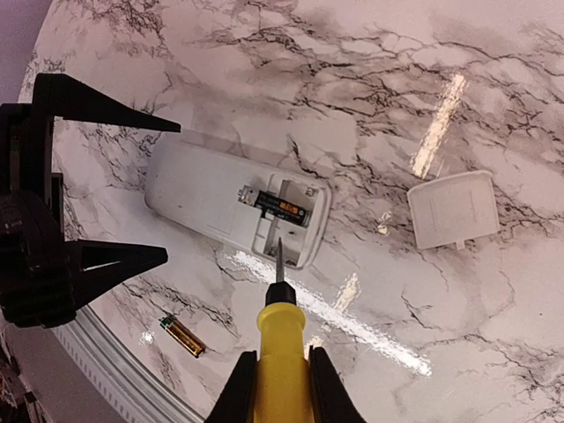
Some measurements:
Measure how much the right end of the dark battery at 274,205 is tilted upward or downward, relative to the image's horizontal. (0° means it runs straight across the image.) 22 deg down
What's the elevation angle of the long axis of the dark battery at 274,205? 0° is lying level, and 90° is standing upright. 28 deg
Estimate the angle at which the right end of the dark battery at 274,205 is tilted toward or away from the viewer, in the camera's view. 7 deg away
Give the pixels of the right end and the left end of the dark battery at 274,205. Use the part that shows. 309,220 and 239,191
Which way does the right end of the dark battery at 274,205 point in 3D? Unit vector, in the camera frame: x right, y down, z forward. (0.91, 0.38, 0.15)
